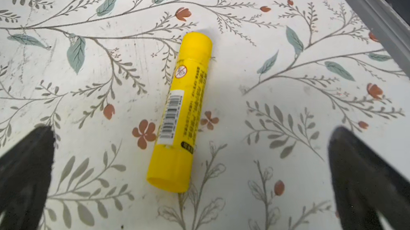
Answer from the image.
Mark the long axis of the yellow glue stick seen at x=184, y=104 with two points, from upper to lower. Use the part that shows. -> x=199, y=32 and x=165, y=190
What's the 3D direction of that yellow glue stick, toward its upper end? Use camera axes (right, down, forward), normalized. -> (0.18, -0.91, 0.37)
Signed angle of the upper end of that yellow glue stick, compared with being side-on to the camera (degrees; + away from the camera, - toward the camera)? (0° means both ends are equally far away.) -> 24
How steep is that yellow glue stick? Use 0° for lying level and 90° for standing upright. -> 2 degrees
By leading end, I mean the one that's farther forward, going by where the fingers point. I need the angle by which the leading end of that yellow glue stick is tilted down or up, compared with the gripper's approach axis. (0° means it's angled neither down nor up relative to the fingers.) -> 18 degrees up
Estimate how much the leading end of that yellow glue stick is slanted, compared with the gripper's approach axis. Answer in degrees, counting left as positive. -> -13
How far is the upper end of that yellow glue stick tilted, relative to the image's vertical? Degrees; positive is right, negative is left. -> 12
